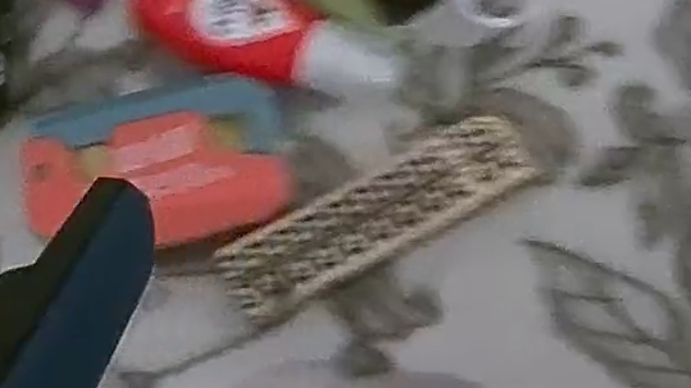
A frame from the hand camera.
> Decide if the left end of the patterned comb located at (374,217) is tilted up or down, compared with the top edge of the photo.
down
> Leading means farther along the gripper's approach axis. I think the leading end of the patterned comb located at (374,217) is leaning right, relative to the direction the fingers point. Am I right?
yes
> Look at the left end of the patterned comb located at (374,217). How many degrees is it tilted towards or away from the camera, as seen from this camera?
towards by 2 deg
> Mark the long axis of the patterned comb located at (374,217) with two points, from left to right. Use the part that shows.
(228,299) and (518,130)
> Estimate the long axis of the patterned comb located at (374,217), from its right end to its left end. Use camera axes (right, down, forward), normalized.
x=-0.86, y=0.50, z=-0.02
